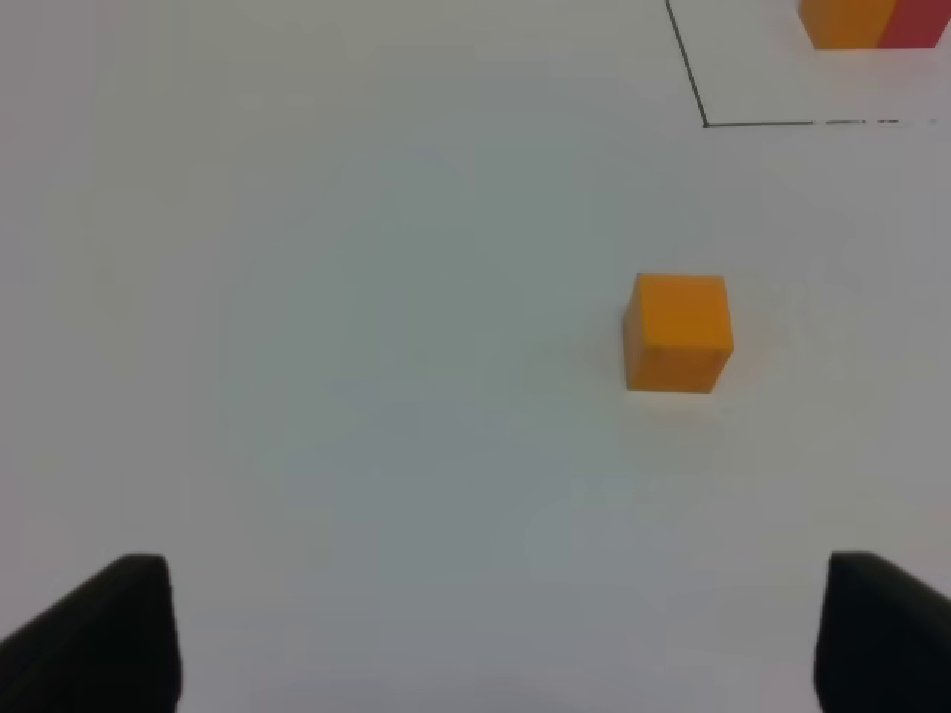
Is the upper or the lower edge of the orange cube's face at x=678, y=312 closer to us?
lower
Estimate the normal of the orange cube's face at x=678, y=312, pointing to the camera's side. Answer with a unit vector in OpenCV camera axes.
x=0.01, y=-0.54, z=-0.84
